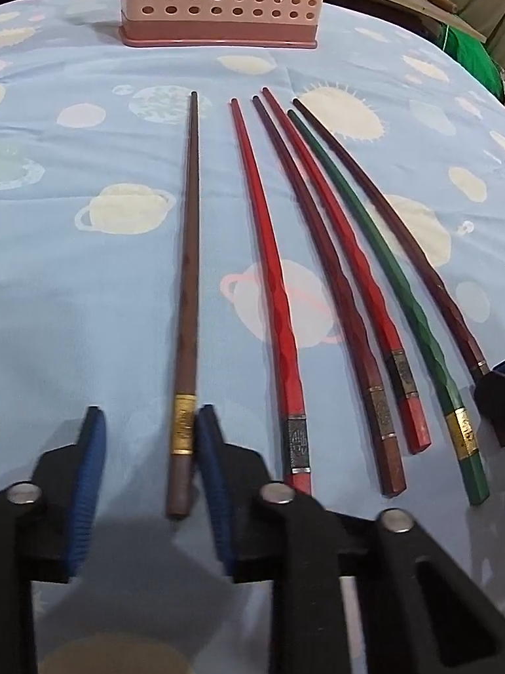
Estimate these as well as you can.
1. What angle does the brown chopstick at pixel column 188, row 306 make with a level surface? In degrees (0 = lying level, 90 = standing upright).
0 degrees
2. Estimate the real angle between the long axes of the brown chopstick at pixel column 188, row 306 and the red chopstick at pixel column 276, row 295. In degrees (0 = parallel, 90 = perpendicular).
3 degrees
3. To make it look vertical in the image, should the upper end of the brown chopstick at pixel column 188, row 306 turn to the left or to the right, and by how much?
Turn it left by 2 degrees
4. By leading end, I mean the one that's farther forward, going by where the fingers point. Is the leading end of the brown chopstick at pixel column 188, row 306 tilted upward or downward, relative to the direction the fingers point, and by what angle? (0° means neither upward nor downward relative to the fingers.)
Up by 44 degrees
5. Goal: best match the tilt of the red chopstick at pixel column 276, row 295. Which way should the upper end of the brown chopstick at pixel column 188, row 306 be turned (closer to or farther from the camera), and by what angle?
0 degrees
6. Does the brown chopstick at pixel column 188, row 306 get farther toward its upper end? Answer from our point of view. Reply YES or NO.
YES
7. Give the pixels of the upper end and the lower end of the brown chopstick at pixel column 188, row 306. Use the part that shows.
column 193, row 92 and column 175, row 520
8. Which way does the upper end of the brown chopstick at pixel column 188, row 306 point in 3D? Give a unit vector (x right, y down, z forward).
x=-0.04, y=-0.88, z=0.47
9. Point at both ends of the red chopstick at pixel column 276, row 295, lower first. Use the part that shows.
column 297, row 494 and column 233, row 99
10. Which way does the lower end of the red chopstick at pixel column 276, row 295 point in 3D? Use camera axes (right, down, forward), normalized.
x=0.09, y=0.89, z=-0.45
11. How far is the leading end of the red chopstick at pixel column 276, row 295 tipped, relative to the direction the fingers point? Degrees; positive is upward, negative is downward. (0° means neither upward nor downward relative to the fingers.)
44
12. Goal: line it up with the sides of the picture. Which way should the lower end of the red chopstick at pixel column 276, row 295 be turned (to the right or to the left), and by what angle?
Turn it left by 9 degrees
